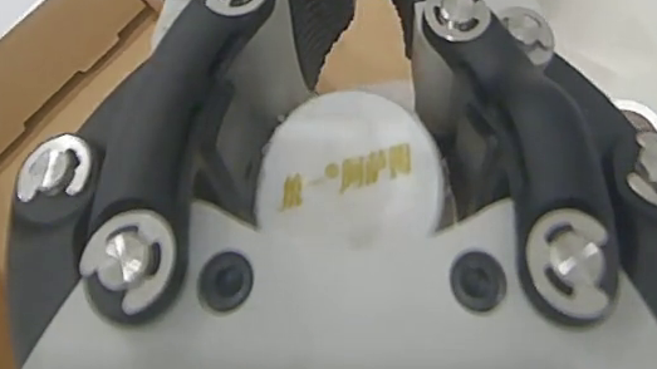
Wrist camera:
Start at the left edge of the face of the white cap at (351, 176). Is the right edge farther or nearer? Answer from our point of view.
Nearer
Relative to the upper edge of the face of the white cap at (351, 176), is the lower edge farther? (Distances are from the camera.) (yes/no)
No
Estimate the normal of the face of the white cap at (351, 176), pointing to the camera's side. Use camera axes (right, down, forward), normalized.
(-0.19, -0.36, -0.91)
